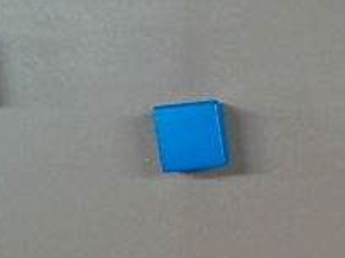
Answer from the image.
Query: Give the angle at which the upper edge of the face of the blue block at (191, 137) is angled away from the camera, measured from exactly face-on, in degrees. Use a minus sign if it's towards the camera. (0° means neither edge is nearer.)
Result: -5
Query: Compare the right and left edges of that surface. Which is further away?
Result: left
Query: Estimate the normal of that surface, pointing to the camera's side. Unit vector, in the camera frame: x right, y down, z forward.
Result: (-0.28, 0.07, -0.96)
